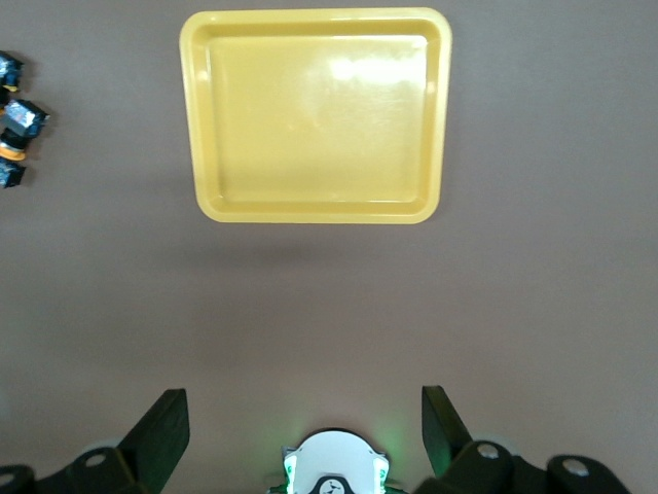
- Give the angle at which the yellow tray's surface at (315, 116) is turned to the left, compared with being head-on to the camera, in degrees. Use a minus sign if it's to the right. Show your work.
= Normal (right, down, forward): x=-0.07, y=0.32, z=-0.94
Result: 6
